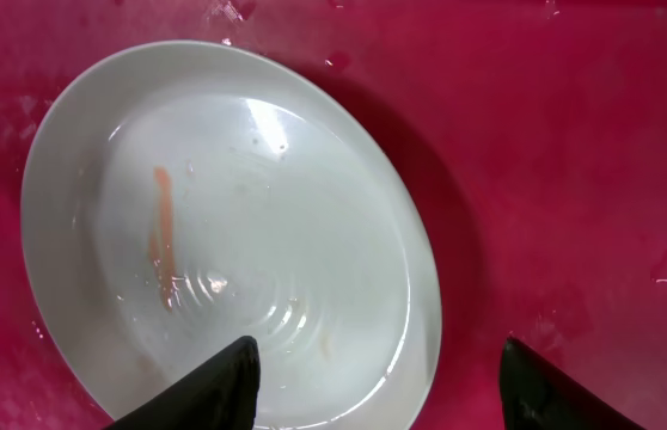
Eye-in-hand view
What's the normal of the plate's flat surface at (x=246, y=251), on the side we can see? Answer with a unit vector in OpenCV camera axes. x=-0.37, y=0.23, z=-0.90
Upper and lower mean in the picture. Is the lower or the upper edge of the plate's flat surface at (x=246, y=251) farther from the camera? The lower edge.
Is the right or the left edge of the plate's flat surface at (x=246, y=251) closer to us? The right edge.
